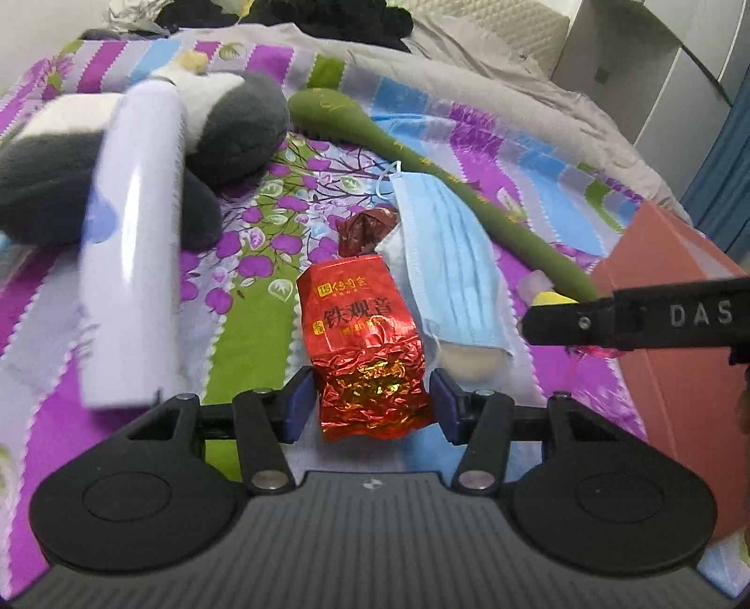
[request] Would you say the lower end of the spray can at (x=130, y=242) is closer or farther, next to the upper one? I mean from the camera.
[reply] Closer
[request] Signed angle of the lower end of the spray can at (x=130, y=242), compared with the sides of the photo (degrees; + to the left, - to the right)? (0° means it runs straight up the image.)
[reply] 6
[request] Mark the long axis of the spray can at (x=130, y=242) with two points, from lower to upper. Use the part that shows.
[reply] (x=132, y=408) and (x=165, y=80)
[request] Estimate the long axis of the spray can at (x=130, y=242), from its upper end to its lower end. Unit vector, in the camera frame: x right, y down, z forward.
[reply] x=0.20, y=0.95, z=-0.25
